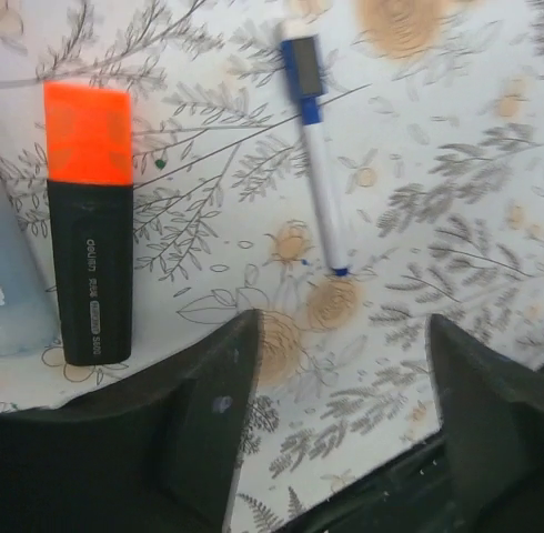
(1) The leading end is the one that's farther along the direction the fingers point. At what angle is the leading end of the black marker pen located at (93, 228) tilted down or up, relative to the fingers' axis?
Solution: 57 deg up
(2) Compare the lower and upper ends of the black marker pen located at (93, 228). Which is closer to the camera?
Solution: Upper
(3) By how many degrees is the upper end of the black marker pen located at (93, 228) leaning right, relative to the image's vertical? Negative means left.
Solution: -4
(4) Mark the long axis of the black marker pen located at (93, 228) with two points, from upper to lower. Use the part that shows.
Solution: (84, 84) and (102, 364)
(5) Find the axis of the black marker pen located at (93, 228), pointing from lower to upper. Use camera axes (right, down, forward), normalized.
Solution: [0.05, -0.95, -0.29]
